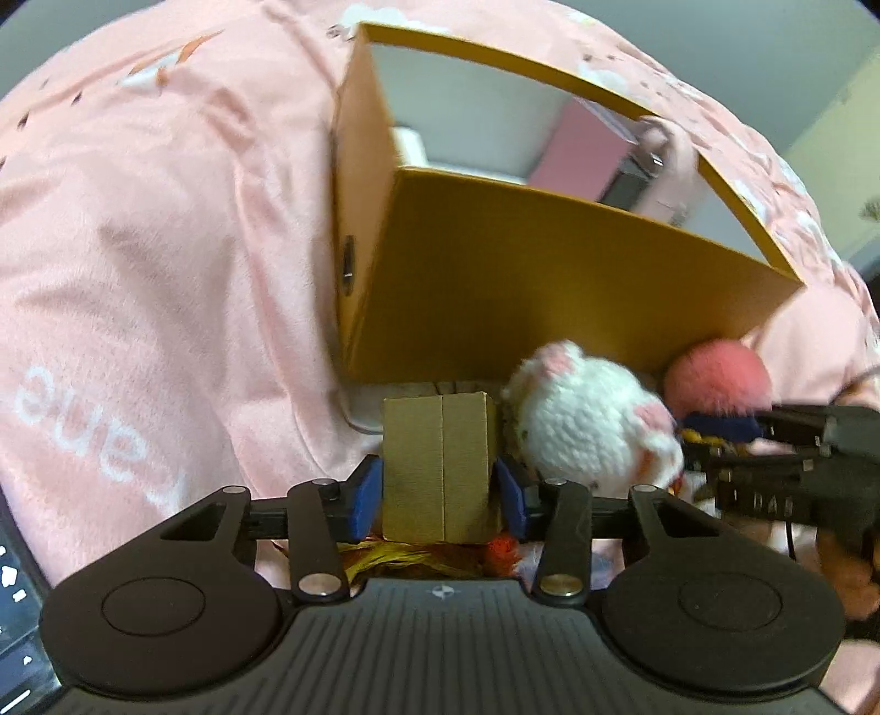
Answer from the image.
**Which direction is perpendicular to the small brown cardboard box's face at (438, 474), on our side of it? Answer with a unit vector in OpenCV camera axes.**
x=-0.22, y=-0.32, z=-0.92

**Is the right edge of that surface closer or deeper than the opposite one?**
closer

